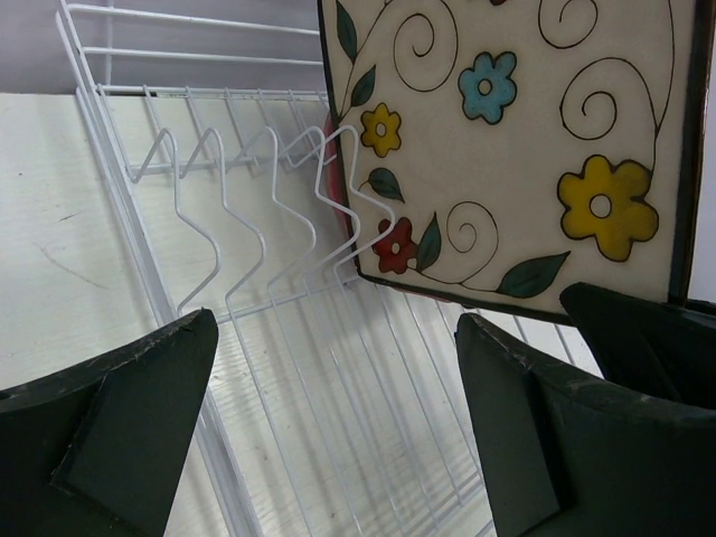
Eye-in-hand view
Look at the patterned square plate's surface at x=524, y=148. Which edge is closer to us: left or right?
right

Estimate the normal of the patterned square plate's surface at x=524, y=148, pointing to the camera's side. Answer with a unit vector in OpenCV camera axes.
(-0.70, 0.28, -0.65)

